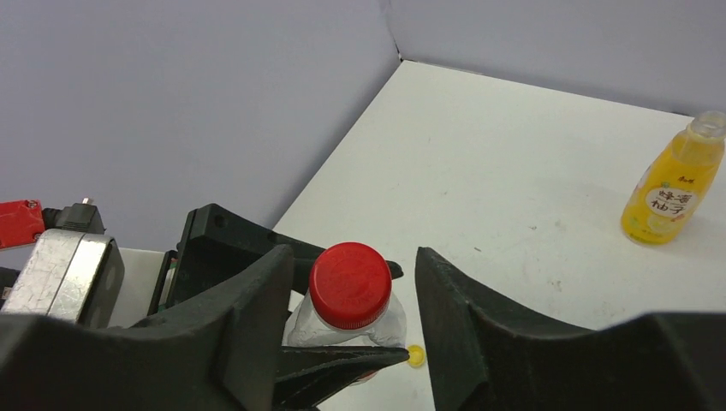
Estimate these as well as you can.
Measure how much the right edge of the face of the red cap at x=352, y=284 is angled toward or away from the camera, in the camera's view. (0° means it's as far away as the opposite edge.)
3° toward
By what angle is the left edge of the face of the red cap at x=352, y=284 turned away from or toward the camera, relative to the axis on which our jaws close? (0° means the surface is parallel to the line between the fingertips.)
2° away
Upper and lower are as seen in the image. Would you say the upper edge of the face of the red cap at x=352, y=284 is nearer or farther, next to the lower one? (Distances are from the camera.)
farther
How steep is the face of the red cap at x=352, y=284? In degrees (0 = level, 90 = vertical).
20°
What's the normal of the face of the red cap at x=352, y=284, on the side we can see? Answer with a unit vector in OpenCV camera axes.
(-0.02, -0.50, -0.86)
